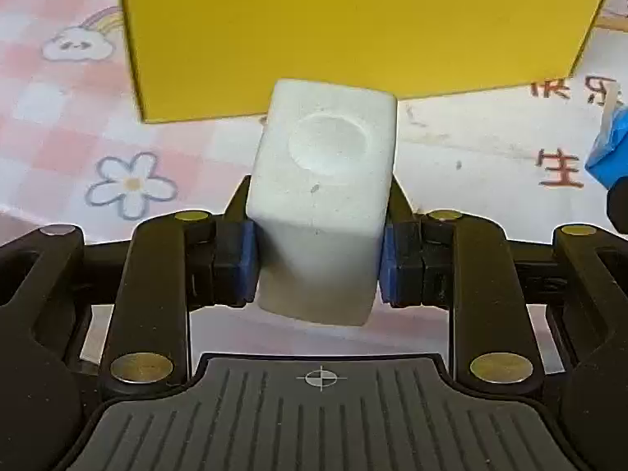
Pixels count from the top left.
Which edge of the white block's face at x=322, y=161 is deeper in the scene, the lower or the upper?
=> upper
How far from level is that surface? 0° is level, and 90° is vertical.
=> 10 degrees
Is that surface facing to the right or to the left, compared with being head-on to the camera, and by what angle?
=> left by 1 degree
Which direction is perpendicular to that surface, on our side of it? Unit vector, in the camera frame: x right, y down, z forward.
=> (-0.02, -0.41, -0.91)
